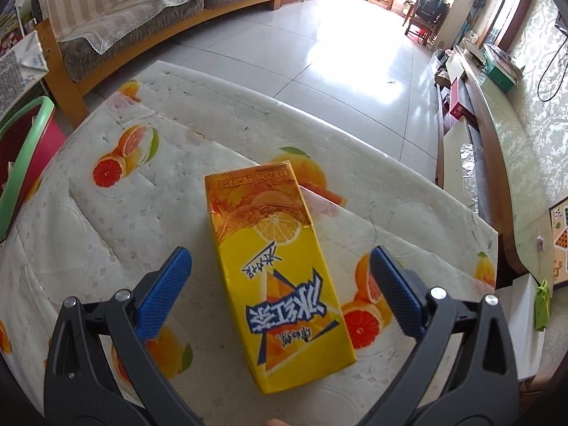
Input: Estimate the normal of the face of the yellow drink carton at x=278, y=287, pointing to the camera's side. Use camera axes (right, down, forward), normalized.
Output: (0.12, -0.39, -0.91)
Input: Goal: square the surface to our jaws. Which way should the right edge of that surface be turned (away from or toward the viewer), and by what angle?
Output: turn it toward the viewer by 6 deg
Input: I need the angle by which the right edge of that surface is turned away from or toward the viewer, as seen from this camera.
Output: away from the viewer by 6 deg
